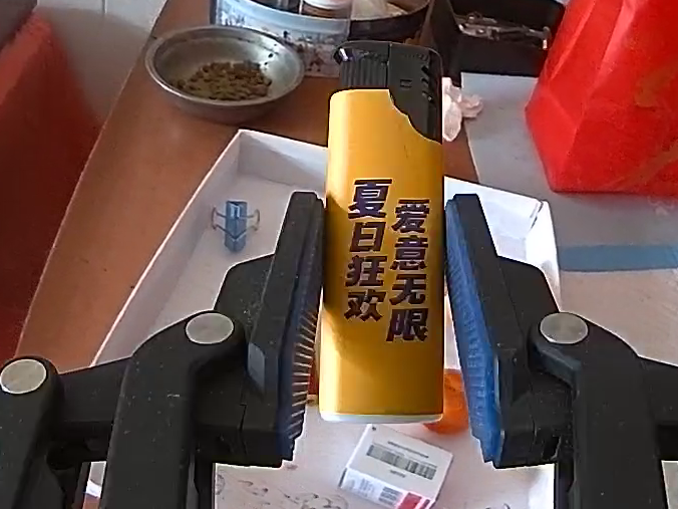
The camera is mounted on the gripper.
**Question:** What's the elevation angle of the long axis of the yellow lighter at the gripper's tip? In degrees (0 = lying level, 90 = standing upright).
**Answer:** 35 degrees

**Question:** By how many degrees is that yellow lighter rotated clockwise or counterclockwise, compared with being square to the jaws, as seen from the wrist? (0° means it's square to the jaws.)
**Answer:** CW by 1 degree

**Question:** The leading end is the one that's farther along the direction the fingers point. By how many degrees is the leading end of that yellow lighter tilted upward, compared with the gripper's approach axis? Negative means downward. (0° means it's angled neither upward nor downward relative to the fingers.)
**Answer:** 50

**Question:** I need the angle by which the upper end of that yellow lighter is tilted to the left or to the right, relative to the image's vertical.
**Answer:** 0 degrees

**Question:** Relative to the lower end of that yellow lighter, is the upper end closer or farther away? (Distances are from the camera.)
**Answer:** farther away

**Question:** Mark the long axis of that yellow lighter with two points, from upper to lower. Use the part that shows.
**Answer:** 385,42 and 382,420

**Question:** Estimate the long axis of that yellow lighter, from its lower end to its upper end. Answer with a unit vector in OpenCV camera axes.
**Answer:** [0.03, -0.99, 0.14]

